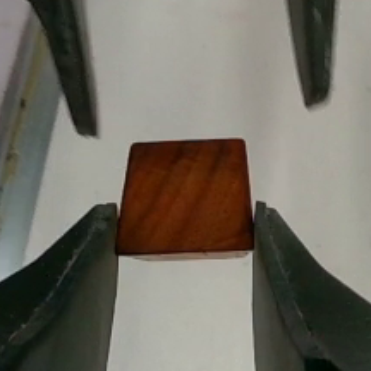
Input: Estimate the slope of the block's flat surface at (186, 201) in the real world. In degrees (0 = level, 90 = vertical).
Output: 34 degrees
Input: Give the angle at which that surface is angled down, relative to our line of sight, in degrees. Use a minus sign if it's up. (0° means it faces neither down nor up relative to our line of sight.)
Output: -50
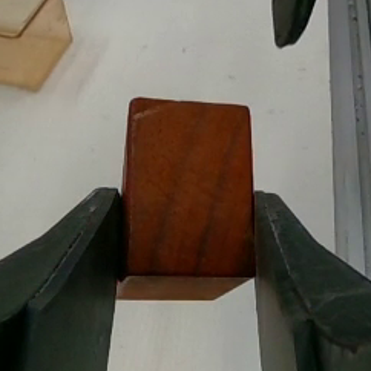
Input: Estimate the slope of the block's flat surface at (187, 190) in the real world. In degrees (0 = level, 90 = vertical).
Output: 21 degrees
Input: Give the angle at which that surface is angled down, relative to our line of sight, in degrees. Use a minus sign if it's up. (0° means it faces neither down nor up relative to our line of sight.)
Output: -17
